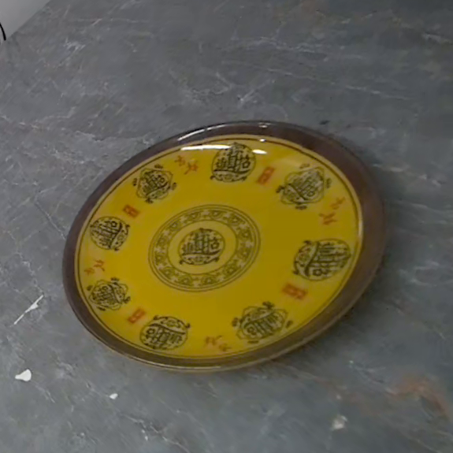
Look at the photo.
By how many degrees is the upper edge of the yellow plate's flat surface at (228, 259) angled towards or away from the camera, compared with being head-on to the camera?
36 degrees away from the camera

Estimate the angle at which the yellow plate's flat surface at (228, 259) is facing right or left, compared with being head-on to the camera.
17 degrees left

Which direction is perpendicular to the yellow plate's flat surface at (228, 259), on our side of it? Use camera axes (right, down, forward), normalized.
(-0.25, -0.60, -0.76)

